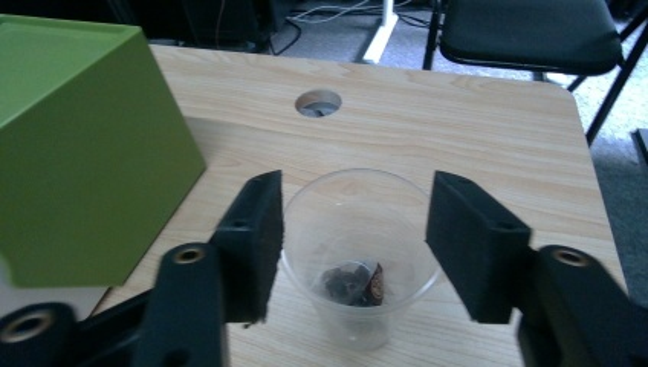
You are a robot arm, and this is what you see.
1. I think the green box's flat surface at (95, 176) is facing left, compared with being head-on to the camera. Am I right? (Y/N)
N
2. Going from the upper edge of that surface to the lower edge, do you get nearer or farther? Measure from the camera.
farther
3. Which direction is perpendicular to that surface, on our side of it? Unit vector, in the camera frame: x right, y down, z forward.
x=0.95, y=0.18, z=-0.24
